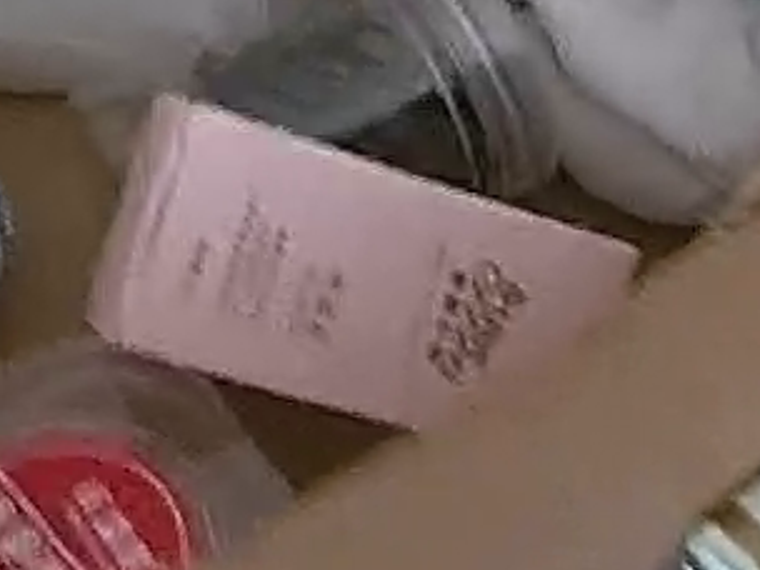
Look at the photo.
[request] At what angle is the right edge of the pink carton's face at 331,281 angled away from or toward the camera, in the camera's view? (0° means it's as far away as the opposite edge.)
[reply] 9° away from the camera
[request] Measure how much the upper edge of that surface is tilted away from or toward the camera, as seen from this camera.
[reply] 13° toward the camera
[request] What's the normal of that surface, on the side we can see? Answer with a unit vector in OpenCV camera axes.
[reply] [0.17, 0.23, -0.96]
